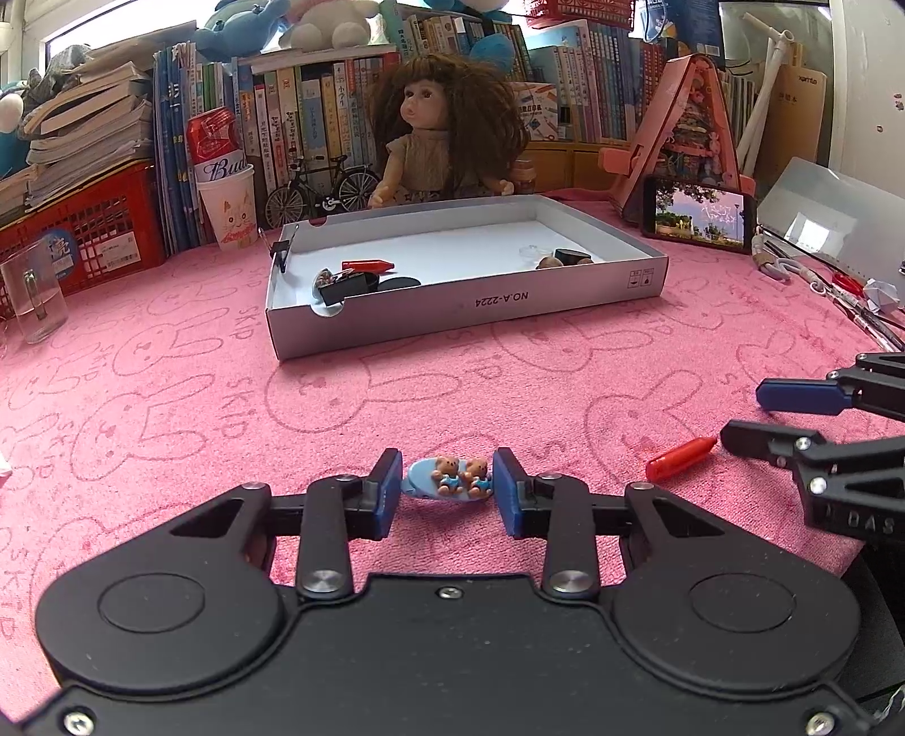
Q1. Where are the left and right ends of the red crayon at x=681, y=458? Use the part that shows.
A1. x=645, y=475 and x=716, y=439

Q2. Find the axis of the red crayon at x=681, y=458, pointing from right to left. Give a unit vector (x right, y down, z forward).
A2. x=-0.95, y=0.25, z=-0.19

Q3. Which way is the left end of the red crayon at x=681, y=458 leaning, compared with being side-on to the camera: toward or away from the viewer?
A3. Toward the viewer.

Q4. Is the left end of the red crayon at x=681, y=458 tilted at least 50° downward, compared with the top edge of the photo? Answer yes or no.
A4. No.

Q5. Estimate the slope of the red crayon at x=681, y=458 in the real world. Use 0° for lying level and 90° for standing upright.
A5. 4°.

